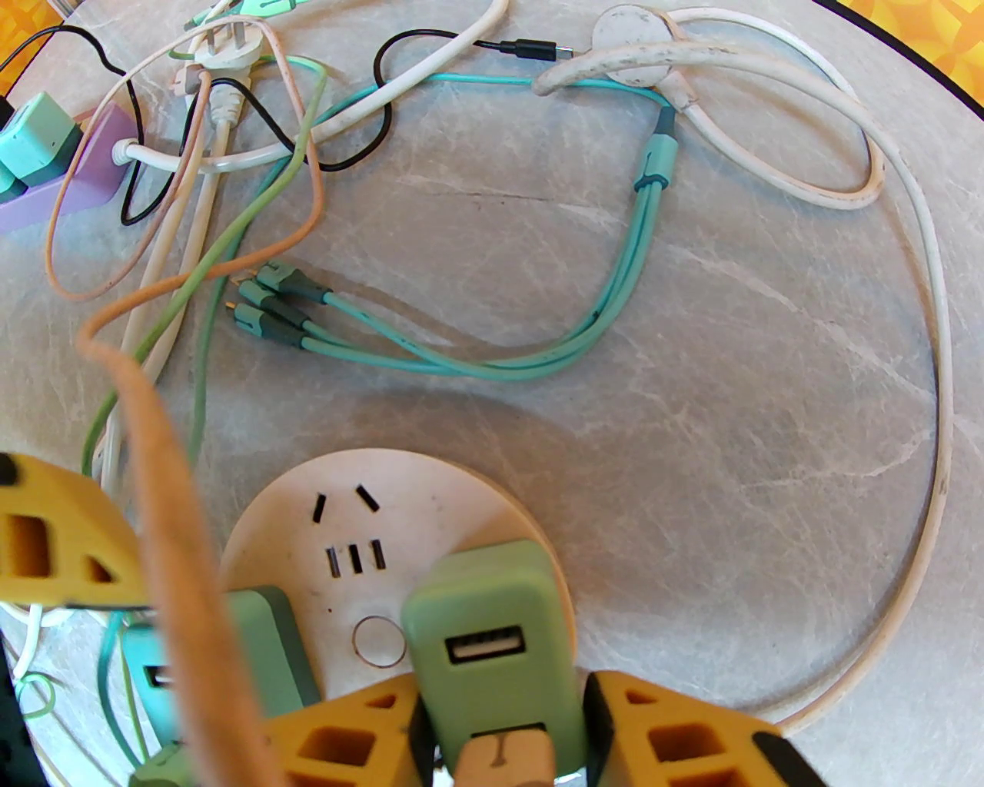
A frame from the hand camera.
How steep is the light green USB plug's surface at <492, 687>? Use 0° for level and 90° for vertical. 3 degrees
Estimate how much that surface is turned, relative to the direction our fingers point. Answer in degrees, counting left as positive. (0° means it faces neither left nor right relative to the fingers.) 0
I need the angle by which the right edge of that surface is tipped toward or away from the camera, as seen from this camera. 1 degree toward
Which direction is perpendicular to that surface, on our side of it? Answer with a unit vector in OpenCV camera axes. (-0.01, -0.18, -0.98)
